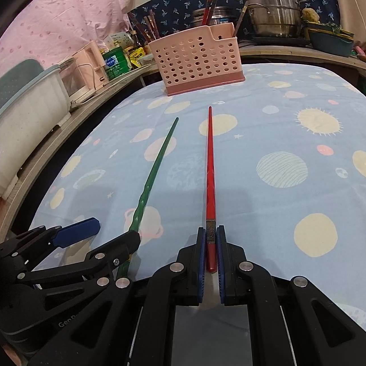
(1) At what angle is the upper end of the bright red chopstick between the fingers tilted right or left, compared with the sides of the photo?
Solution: 0 degrees
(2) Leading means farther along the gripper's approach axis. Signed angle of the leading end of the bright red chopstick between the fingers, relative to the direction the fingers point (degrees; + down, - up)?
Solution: -35
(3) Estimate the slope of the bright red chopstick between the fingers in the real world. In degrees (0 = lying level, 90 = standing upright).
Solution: 2 degrees
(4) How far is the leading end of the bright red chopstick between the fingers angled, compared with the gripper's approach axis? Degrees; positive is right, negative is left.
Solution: -1
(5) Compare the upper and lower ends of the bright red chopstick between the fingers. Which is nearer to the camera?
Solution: lower
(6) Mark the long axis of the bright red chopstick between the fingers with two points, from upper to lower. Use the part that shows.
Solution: (210, 106) and (211, 272)
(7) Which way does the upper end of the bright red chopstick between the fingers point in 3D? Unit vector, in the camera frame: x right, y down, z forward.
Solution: x=0.10, y=-0.73, z=0.67
